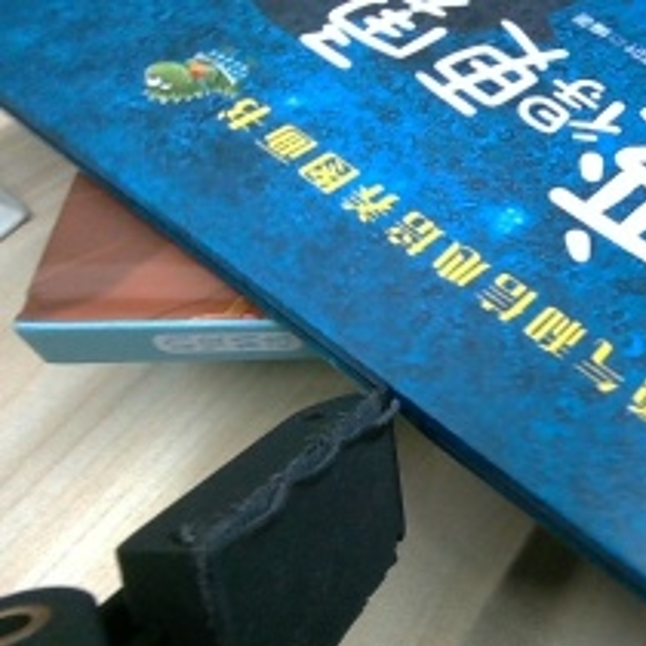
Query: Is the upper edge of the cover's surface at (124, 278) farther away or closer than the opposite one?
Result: Farther away
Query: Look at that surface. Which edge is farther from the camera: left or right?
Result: The left edge
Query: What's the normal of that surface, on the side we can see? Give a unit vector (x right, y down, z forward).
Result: [-0.18, -0.56, -0.81]
